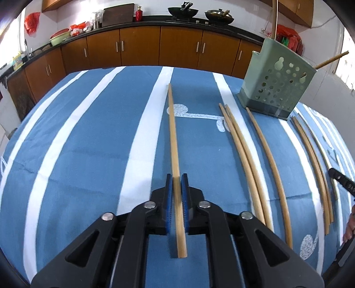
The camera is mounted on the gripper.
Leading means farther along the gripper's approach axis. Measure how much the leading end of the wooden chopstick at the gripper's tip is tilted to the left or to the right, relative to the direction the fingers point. To the left by 5°
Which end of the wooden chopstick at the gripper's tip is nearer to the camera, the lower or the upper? The lower end
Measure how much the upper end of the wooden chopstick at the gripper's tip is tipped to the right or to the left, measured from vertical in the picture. To the left by 4°
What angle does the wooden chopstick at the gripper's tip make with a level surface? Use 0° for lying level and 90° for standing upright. 0°
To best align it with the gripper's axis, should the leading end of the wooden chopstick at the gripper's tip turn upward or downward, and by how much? Turn it downward by 36°
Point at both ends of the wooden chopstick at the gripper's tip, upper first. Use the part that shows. (169, 83) and (182, 257)
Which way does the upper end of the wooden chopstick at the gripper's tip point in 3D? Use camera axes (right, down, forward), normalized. [-0.07, -0.78, 0.62]
